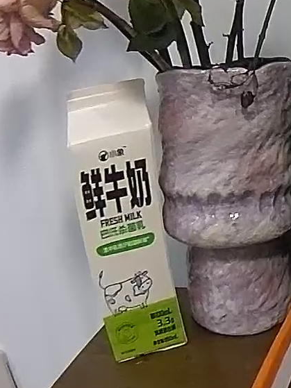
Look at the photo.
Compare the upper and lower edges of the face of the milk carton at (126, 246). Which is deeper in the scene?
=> lower
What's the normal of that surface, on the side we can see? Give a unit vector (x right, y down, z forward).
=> x=0.09, y=0.23, z=-0.97
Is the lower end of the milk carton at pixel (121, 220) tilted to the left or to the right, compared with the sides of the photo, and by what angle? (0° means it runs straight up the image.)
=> 9 deg right
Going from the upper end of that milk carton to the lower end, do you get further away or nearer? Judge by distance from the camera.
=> further away
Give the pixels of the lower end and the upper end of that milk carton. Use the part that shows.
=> (151, 354) and (107, 84)
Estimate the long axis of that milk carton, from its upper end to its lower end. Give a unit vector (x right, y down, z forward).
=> x=0.16, y=0.96, z=0.21
